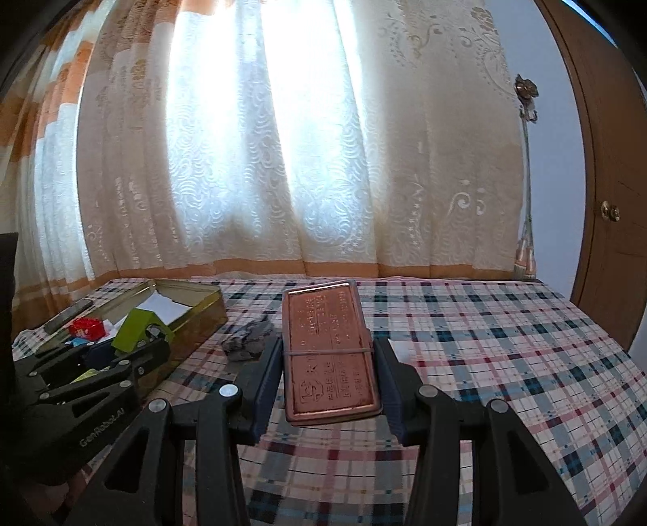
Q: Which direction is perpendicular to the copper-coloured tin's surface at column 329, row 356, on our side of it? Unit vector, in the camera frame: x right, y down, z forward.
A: [-0.14, -0.72, -0.68]
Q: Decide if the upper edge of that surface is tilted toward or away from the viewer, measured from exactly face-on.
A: Away.
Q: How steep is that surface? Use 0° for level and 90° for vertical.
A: 26 degrees.
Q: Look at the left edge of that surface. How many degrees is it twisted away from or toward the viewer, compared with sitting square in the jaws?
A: Away by 8 degrees.
